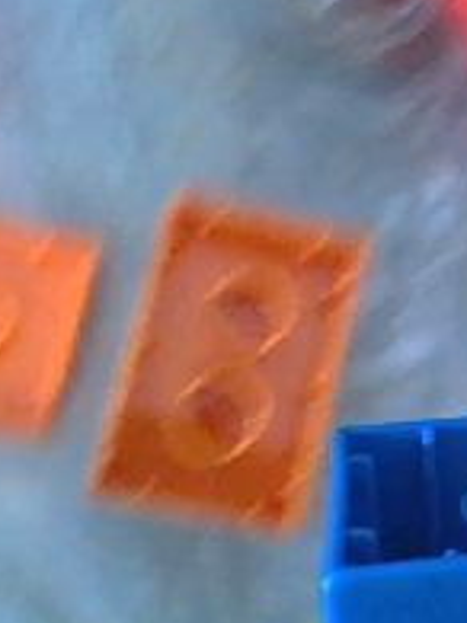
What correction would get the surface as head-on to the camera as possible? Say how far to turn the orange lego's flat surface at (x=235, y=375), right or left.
turn it left by 4 degrees
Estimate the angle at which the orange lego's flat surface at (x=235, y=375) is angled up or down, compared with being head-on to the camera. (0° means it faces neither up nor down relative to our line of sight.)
up by 5 degrees
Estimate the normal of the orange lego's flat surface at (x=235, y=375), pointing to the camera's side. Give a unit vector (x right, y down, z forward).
[0.07, -0.13, -0.99]
